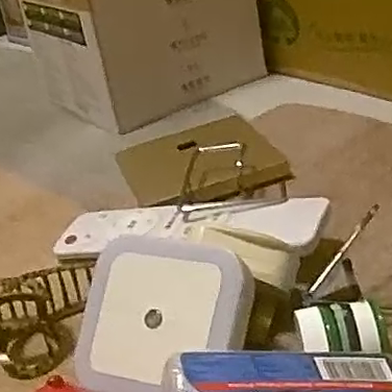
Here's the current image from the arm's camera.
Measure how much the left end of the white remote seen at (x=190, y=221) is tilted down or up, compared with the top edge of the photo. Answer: Down by 3 degrees
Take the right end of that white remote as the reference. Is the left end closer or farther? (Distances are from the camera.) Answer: Farther
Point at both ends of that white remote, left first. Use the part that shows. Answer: (x=52, y=231) and (x=329, y=215)
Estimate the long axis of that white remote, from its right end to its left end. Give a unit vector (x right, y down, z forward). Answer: x=-0.88, y=0.06, z=0.46
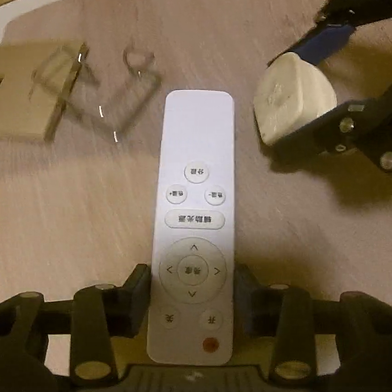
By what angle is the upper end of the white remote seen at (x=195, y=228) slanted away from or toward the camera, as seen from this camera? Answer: Away by 23 degrees
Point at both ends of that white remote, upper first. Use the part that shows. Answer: (x=202, y=90) and (x=188, y=364)
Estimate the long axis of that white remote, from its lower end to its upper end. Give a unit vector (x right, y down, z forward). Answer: x=0.05, y=-0.90, z=0.42
